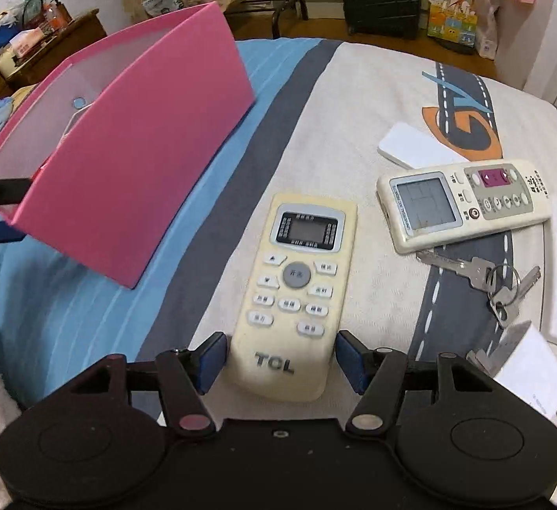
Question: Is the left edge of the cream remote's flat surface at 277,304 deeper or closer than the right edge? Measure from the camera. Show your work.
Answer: Normal (right, down, forward): [-0.19, -0.38, -0.90]
Result: Deeper.

